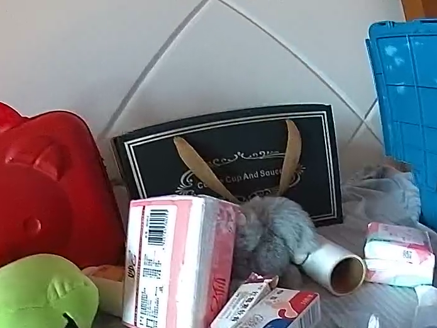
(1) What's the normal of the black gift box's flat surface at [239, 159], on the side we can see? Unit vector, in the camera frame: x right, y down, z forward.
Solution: [0.26, 0.09, -0.96]
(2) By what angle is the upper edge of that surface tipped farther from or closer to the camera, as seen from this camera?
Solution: 5 deg closer to the camera
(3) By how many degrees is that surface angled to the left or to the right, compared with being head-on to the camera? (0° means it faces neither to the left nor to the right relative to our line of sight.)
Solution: 18 deg to the right
